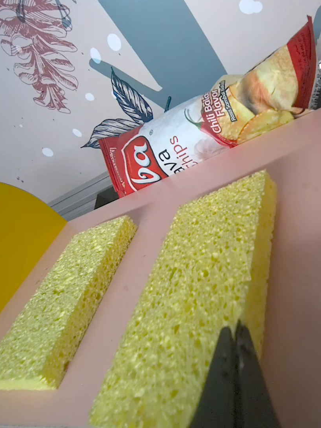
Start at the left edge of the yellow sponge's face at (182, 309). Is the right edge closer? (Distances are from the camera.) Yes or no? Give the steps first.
Normal (right, down, forward): (-0.63, -0.66, -0.41)
Result: Yes.
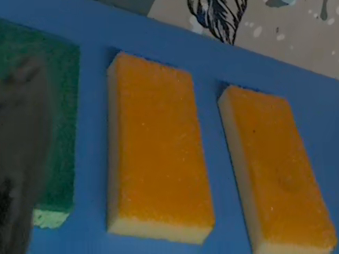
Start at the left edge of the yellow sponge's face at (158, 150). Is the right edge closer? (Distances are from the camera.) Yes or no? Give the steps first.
Normal (right, down, forward): (0.47, -0.56, -0.69)
Result: No.
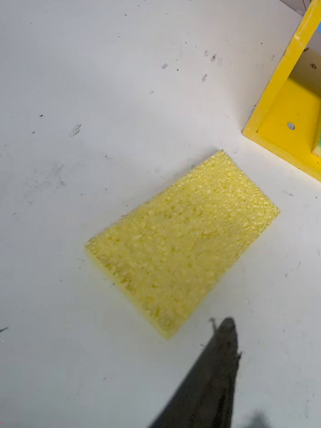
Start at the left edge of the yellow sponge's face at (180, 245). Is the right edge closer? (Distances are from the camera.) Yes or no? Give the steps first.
Normal (right, down, forward): (0.12, -0.39, -0.91)
Result: No.
